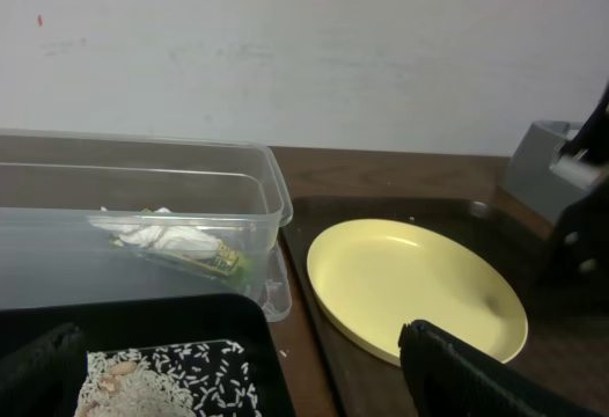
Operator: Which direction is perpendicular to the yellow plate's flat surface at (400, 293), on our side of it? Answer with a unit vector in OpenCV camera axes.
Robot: x=0.18, y=-0.83, z=-0.53
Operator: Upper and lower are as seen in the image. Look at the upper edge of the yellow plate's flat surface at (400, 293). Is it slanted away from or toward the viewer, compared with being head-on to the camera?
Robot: Away.
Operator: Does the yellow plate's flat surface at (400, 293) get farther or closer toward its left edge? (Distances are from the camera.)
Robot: Closer.
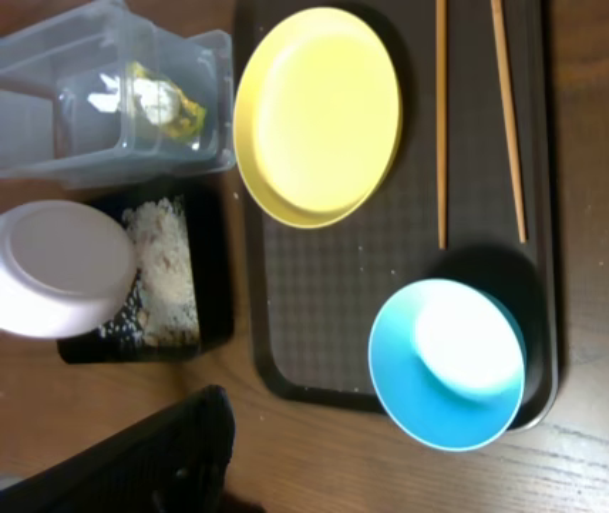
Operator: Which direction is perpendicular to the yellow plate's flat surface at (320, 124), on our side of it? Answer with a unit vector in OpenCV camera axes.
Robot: x=-0.69, y=0.08, z=-0.72
